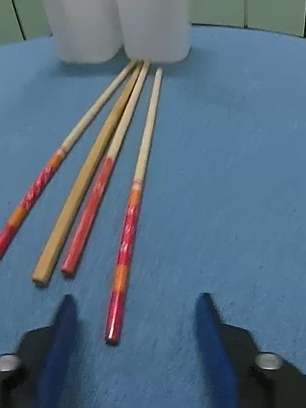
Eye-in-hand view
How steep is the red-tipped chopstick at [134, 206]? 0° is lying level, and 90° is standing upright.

0°

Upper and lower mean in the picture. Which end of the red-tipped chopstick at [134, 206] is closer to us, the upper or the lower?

lower

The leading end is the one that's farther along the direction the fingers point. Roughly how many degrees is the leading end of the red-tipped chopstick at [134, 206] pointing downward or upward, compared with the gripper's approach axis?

37° up

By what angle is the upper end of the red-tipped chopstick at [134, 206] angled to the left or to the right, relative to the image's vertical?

11° right

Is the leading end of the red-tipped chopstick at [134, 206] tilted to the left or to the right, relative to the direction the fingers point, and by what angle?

10° right

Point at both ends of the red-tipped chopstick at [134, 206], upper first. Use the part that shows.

[160, 68] and [108, 344]

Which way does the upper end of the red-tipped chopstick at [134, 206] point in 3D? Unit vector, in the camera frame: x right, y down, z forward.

(0.10, -0.74, 0.66)

